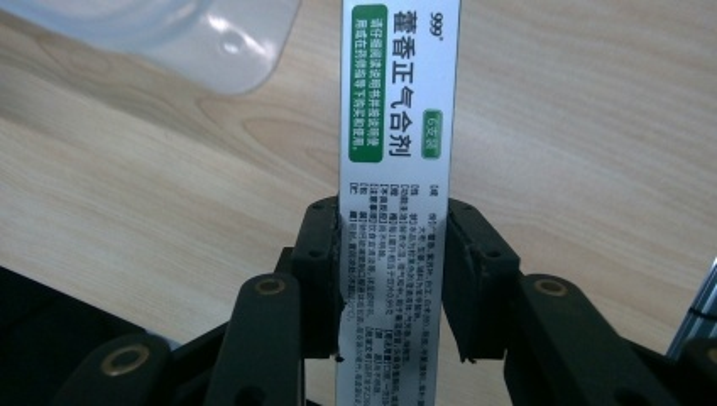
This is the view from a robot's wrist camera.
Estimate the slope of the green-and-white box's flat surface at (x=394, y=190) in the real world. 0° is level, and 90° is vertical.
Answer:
3 degrees.
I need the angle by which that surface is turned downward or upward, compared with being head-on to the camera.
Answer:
Down by 5 degrees.
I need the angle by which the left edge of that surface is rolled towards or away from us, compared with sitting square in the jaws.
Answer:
Away by 3 degrees.
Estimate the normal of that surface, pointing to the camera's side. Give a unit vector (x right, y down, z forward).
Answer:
(-0.04, 0.12, -0.99)
